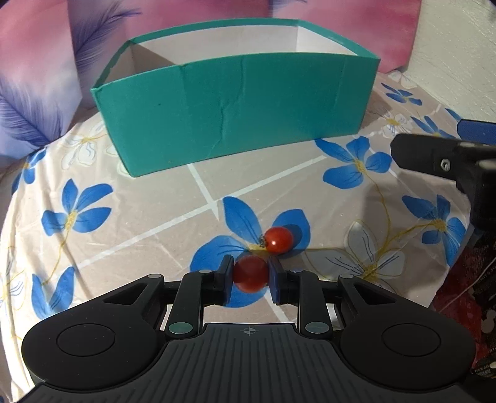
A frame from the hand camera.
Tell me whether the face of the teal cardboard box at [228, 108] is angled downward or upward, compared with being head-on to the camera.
Down
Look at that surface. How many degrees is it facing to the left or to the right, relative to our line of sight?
Right by 15°
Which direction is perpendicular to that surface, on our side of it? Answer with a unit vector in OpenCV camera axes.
(0.29, 0.79, -0.55)
